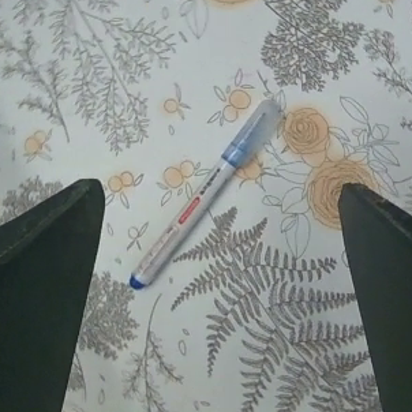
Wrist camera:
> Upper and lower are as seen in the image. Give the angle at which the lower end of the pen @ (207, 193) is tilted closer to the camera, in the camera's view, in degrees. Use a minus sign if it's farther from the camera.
-7
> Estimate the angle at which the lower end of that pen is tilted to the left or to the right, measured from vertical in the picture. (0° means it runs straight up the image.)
38° left
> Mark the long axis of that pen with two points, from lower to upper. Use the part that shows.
(134, 288) and (278, 102)
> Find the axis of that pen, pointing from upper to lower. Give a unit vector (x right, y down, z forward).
x=-0.61, y=0.78, z=0.13
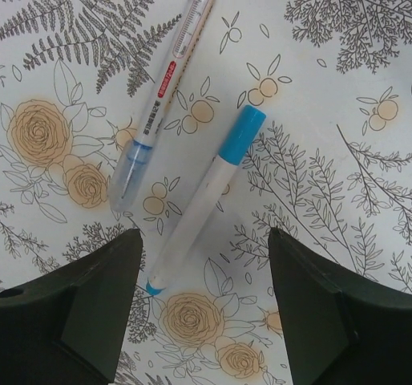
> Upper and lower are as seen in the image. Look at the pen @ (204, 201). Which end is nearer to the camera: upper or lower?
upper
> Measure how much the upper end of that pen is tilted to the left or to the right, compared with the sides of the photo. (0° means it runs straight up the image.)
30° right
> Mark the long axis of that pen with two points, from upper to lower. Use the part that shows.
(256, 109) and (150, 294)
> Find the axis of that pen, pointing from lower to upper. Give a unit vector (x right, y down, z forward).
x=0.47, y=-0.84, z=-0.28
